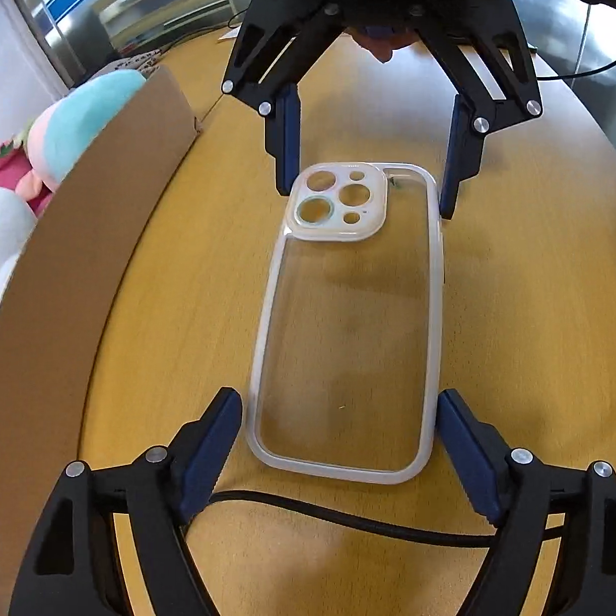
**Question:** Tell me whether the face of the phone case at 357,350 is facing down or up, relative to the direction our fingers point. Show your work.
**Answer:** Normal (right, down, forward): (-0.22, -0.39, -0.89)
Fingers: (0.08, -0.26, 0.96)
Result: Up

